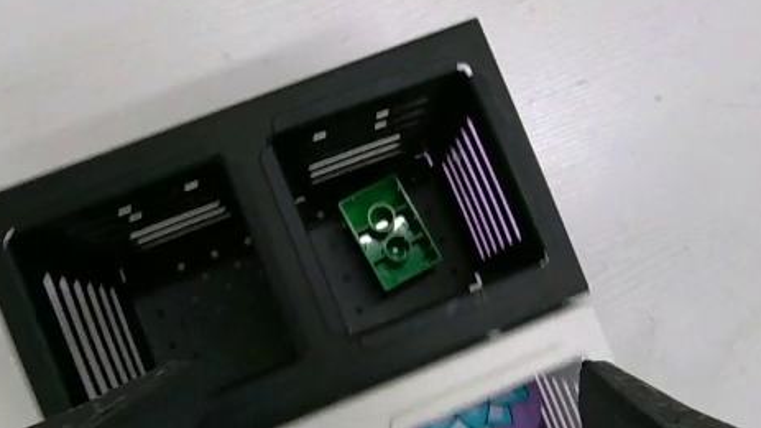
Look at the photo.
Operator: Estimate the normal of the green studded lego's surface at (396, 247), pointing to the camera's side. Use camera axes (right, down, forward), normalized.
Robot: [-0.11, -0.17, -0.98]
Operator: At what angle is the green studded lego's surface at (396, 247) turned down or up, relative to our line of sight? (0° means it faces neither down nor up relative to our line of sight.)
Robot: Up by 7 degrees.
